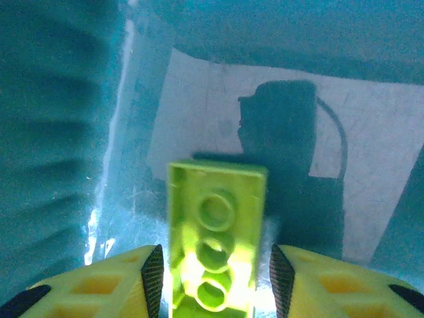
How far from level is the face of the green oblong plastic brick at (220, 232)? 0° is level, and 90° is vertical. 2 deg.
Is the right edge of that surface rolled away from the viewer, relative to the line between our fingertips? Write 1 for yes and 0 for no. 0
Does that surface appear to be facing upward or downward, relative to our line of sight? Downward.
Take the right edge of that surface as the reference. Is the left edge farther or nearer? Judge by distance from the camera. Farther.
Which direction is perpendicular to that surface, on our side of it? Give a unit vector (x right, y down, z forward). x=-0.25, y=0.18, z=-0.95
